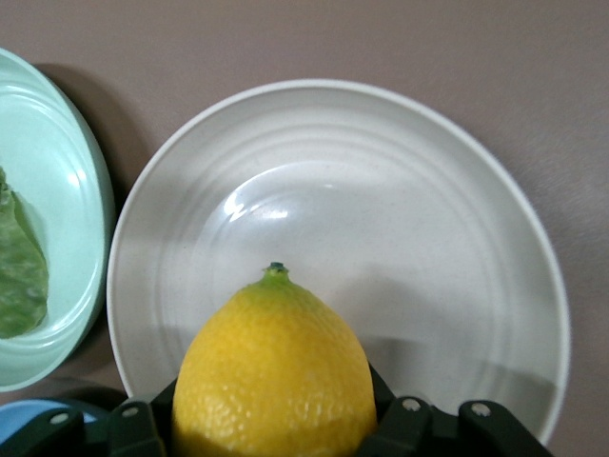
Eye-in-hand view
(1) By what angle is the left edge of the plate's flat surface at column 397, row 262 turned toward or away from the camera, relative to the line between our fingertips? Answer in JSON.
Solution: {"direction": "away", "degrees": 18}
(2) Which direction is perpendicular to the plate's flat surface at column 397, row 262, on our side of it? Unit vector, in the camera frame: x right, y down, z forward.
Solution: [-0.31, 0.05, -0.95]
